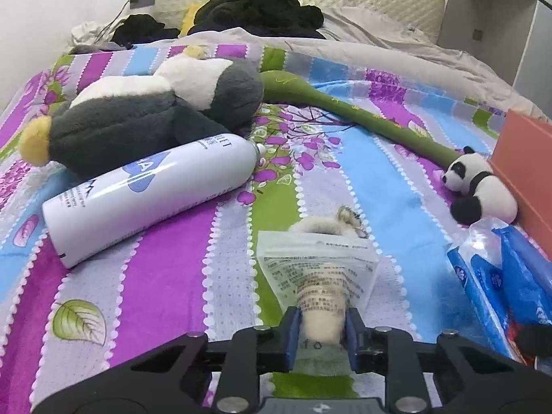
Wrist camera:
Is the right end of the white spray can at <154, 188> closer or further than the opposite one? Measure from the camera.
further
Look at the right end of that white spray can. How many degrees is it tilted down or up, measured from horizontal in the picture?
24° up
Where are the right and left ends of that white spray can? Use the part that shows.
<263, 147> and <51, 240>
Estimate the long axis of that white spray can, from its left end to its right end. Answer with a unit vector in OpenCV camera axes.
(0.73, -0.36, 0.58)
